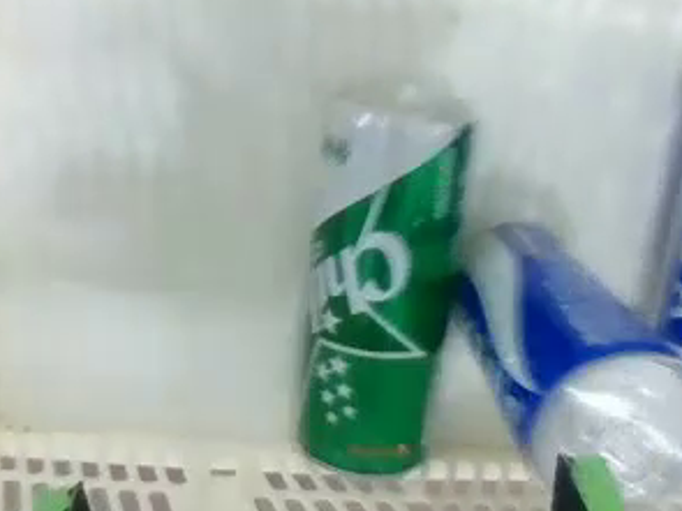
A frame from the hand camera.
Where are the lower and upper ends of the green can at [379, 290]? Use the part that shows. [349, 471] and [406, 108]
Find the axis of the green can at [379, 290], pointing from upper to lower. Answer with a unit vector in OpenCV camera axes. x=-0.12, y=0.93, z=0.34
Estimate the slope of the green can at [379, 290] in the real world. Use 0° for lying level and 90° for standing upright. 3°
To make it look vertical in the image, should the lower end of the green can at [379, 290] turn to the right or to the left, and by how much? turn it 9° to the right
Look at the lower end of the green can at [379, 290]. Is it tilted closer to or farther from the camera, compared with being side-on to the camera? farther from the camera
